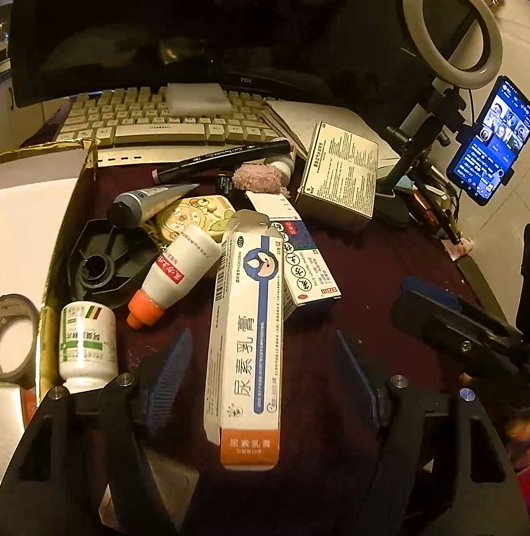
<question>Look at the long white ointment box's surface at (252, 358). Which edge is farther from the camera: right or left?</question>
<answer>Right</answer>
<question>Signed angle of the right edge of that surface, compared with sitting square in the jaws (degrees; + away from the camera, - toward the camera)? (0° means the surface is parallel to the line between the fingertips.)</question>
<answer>10</answer>
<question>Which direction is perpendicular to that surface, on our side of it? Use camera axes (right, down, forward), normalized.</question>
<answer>(0.20, -0.38, -0.90)</answer>
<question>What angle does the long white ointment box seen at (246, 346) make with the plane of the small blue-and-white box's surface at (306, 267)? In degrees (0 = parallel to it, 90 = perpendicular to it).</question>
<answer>14 deg</answer>
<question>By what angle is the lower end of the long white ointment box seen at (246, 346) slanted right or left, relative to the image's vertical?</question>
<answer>2 deg left</answer>
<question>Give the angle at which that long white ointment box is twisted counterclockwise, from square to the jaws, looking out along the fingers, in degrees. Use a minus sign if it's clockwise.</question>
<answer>-1</answer>
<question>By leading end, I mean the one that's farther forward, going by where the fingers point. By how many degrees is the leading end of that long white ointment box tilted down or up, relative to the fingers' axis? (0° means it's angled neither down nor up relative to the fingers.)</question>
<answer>52 deg up</answer>
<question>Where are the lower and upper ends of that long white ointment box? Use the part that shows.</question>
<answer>(244, 469) and (251, 221)</answer>
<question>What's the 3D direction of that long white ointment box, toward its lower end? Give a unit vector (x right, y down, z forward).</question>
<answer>(-0.01, 0.92, -0.39)</answer>
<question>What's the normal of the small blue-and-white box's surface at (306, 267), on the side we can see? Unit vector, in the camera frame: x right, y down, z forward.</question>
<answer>(0.28, -0.59, -0.76)</answer>
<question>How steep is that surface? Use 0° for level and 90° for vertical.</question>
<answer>1 deg</answer>
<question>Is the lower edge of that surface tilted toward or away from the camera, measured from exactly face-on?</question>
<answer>Toward</answer>
